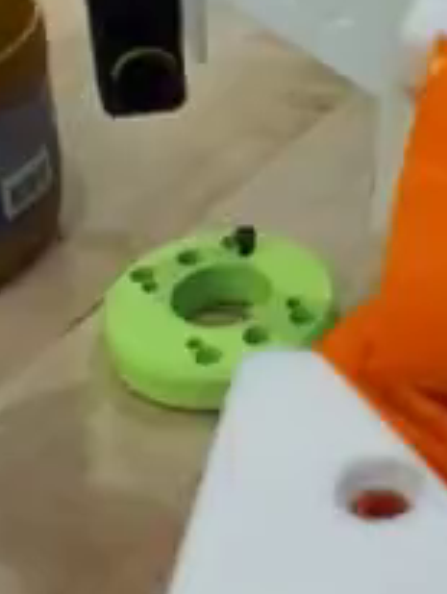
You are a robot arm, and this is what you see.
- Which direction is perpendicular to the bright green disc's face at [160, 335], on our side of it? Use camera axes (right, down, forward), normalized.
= x=-0.12, y=-0.76, z=-0.63
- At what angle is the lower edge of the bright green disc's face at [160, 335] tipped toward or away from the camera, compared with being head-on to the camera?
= Toward by 49°
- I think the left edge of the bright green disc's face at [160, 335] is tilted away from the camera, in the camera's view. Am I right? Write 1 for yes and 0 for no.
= 1
